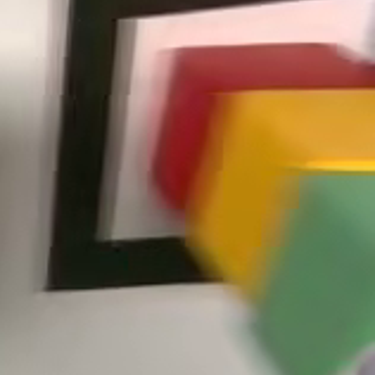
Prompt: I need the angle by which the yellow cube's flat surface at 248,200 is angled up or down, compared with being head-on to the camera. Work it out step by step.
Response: Normal (right, down, forward): (-0.94, 0.02, -0.35)
Result: down by 4°

